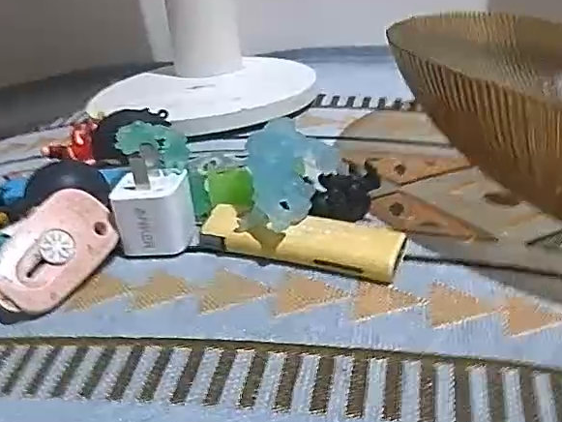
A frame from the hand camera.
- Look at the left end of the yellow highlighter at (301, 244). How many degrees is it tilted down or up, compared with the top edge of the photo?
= 7° up
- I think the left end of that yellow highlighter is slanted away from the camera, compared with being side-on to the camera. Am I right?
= Yep
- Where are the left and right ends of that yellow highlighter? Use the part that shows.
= (200, 234) and (402, 259)
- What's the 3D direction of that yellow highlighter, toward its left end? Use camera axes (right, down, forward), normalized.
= [-0.92, -0.08, 0.38]
